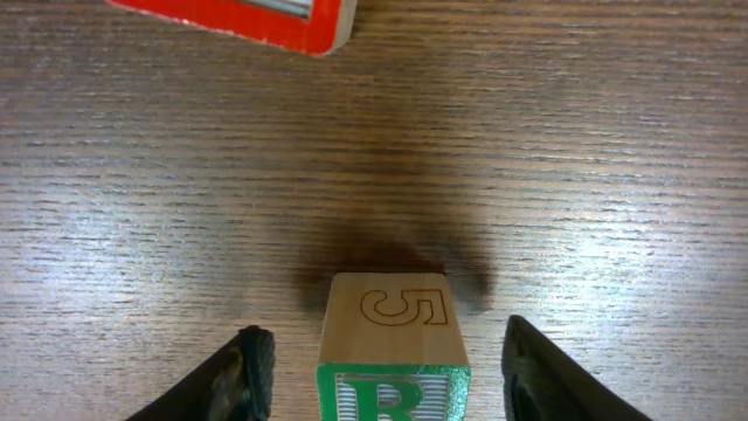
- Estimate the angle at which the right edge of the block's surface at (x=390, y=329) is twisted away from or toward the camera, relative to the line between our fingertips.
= 1° toward.
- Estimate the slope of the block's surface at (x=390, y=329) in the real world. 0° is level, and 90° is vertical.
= 86°.
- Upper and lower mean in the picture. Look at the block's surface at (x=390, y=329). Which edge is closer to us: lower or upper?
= Lower.
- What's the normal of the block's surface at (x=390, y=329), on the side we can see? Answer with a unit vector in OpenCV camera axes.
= [-0.01, -0.87, -0.49]
